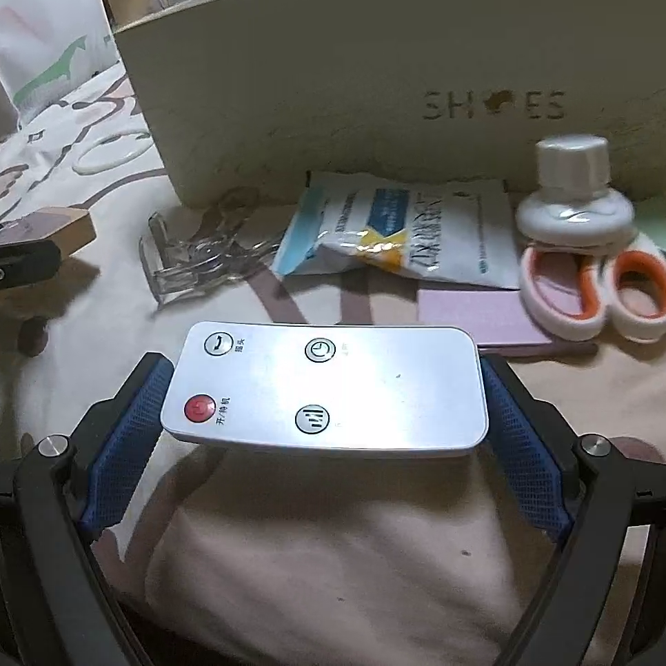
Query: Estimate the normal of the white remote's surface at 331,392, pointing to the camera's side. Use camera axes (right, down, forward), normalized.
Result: x=-0.09, y=-0.61, z=-0.79
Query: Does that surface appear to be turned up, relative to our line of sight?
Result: yes
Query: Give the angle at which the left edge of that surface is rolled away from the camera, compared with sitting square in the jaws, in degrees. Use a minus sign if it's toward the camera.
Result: 6
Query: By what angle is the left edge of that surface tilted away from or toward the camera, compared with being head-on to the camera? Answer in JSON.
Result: {"direction": "away", "degrees": 6}
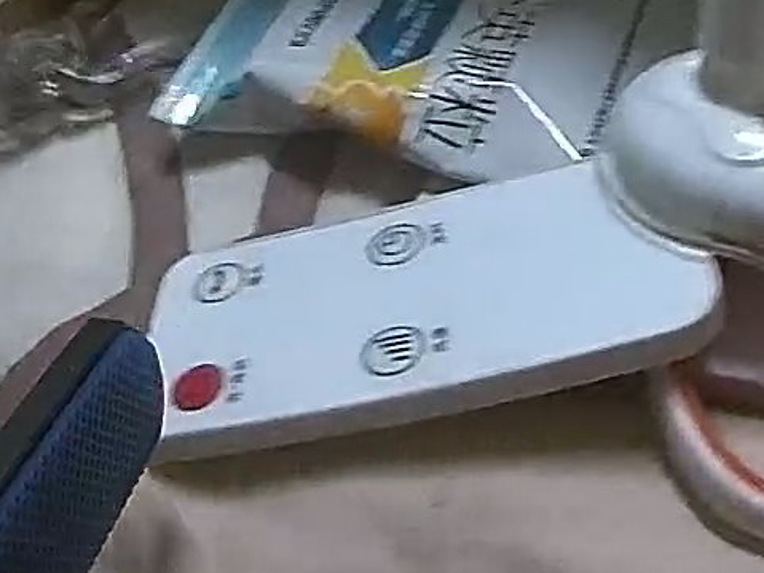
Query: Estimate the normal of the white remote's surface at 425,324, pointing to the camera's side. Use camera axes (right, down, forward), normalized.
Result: x=-0.34, y=-0.68, z=-0.65
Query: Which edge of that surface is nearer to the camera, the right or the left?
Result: right
